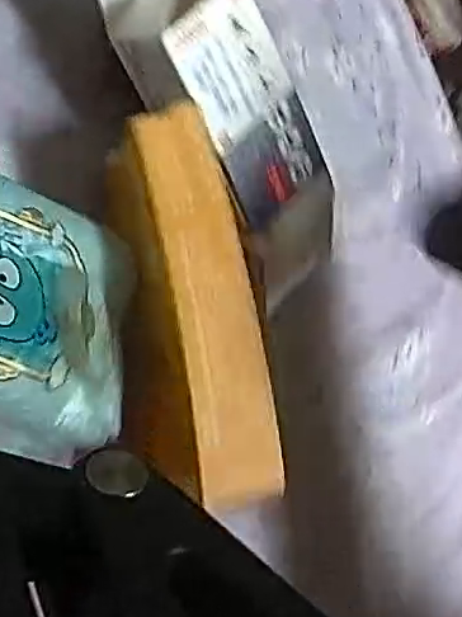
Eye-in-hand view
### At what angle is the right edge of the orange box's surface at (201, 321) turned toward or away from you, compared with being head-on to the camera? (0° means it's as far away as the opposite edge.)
away from me by 41°

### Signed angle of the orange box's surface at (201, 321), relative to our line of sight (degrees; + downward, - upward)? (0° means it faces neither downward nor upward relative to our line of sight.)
-12

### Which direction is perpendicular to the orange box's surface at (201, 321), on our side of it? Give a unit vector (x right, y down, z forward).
[0.67, -0.17, -0.72]

